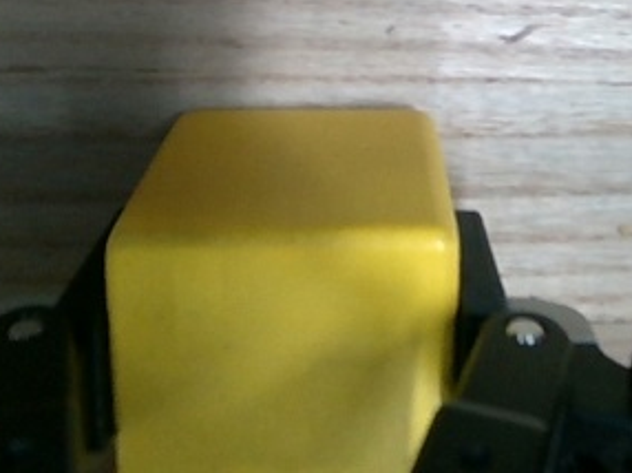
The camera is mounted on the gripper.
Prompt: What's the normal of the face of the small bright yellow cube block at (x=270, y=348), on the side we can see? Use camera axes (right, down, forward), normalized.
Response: x=0.01, y=0.46, z=-0.89

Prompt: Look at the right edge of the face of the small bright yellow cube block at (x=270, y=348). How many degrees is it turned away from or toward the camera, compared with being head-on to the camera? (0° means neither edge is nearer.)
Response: 2° toward.

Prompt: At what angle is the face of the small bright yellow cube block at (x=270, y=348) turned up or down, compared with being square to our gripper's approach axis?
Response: 2° down.

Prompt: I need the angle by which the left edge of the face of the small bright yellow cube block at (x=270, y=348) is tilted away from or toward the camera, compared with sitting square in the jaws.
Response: 3° toward.

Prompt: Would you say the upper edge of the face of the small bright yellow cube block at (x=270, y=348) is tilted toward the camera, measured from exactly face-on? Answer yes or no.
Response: Yes.

